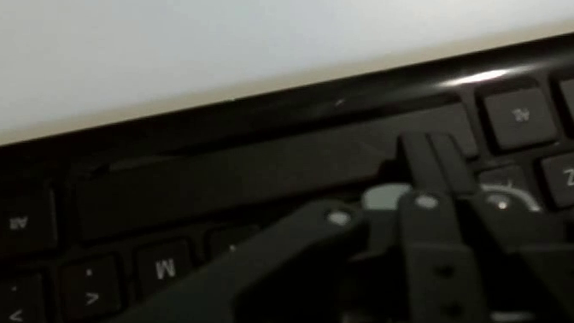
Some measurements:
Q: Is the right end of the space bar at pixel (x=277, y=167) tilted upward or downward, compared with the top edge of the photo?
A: up
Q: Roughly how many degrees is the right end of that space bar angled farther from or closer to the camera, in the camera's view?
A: 4 deg farther
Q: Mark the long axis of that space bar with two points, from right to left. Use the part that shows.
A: (x=468, y=114) and (x=78, y=222)
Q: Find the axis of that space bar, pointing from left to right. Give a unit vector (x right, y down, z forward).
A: [0.96, -0.26, 0.08]
